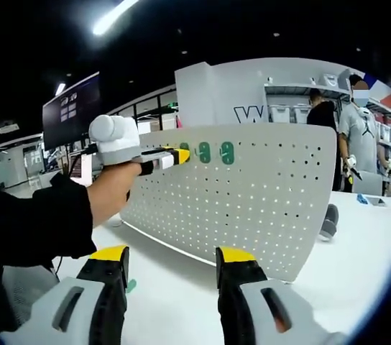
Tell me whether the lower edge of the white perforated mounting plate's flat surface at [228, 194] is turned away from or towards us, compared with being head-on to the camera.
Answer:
away
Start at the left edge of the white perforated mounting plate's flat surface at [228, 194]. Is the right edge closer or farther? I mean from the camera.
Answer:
closer
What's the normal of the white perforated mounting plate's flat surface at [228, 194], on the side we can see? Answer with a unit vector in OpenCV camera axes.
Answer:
[-0.51, 0.23, -0.83]
